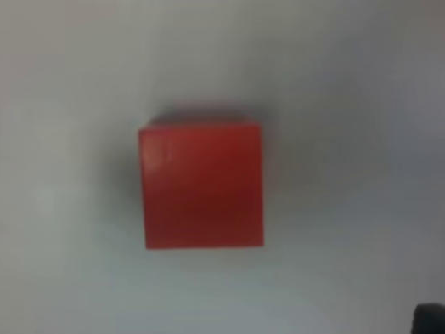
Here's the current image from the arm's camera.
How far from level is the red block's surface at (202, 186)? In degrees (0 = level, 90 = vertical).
2 deg
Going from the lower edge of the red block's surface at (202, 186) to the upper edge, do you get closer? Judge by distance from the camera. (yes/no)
yes
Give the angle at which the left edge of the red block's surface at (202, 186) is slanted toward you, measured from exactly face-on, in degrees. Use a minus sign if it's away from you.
0
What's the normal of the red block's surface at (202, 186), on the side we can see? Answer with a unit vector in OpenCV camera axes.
[0.04, 0.11, -0.99]
